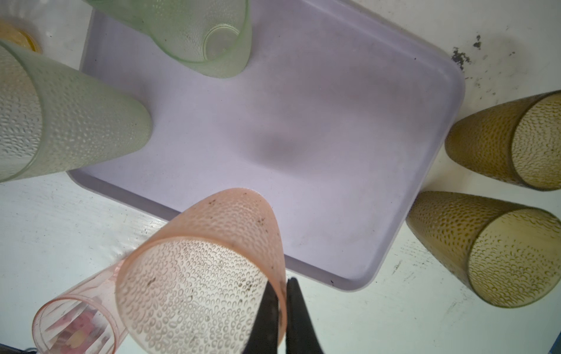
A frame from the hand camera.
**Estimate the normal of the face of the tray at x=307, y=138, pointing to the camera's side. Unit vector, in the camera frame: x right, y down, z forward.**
[0.00, 0.18, -0.98]

